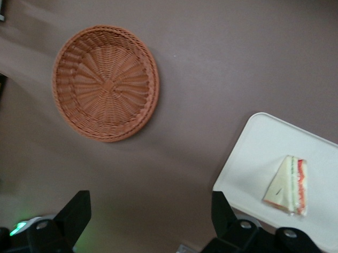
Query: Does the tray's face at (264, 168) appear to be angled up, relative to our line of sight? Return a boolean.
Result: False
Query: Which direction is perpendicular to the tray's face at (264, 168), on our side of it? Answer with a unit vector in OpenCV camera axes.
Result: x=-0.13, y=0.13, z=-0.98
